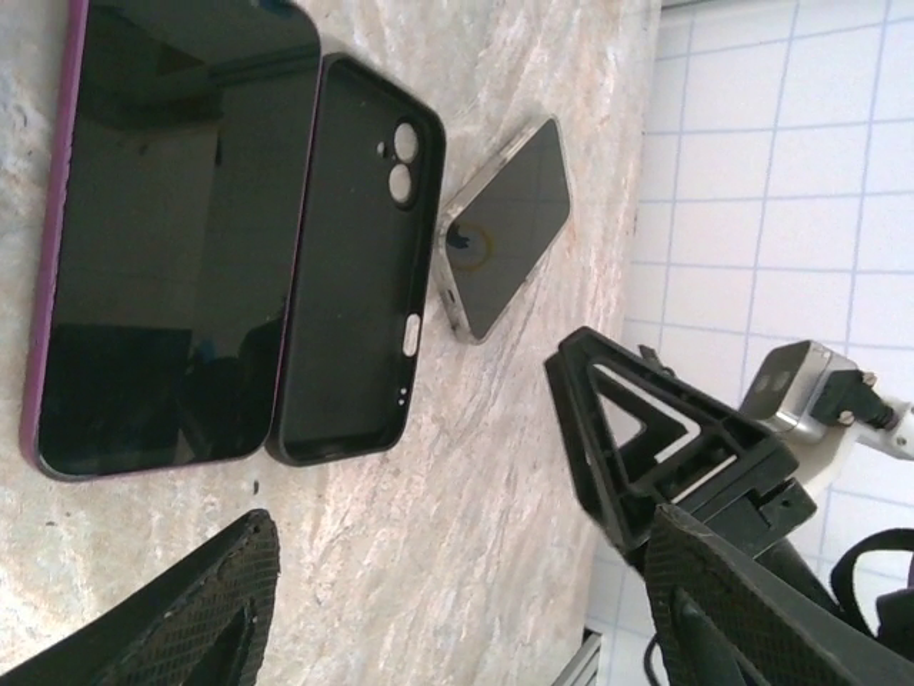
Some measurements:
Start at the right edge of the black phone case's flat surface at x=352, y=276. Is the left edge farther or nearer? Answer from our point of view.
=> Nearer
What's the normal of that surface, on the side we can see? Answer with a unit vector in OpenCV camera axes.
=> x=0.85, y=0.11, z=-0.51
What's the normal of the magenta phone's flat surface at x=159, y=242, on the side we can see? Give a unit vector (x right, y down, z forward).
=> x=0.83, y=0.13, z=-0.54
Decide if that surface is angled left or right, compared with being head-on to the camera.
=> Right
